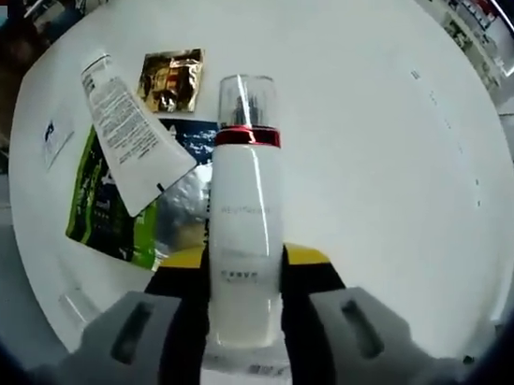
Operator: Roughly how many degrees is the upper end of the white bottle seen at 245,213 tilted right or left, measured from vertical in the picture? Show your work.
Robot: Ends: upper 245,76; lower 246,348
Result: 0 deg.
